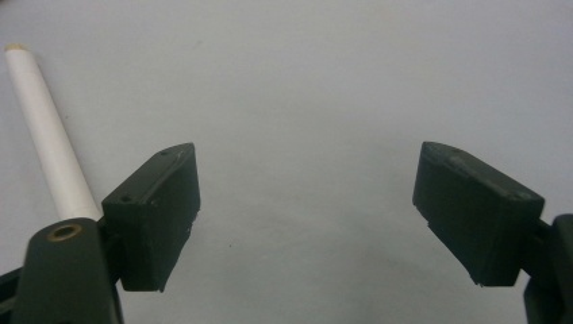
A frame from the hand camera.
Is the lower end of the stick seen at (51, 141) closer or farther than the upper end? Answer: Closer.
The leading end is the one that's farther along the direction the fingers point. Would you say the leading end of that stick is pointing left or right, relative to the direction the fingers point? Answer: Left.
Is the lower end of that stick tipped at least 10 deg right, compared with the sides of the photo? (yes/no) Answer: Yes.
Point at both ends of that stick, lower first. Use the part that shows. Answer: (83, 224) and (13, 45)
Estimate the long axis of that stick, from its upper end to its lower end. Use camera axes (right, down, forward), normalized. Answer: [0.59, 0.69, -0.41]
